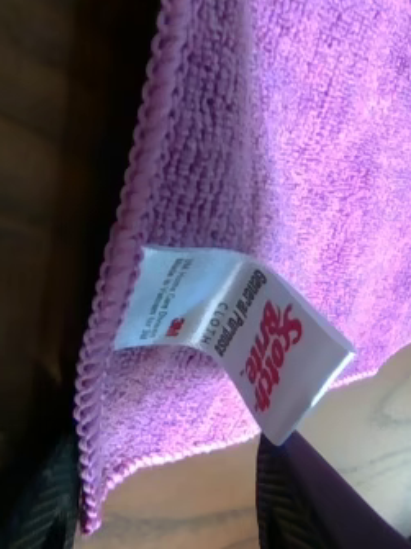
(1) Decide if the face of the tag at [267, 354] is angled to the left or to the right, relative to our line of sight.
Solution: Left.
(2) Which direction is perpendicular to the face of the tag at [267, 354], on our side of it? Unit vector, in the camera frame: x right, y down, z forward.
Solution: [-0.77, -0.18, -0.62]
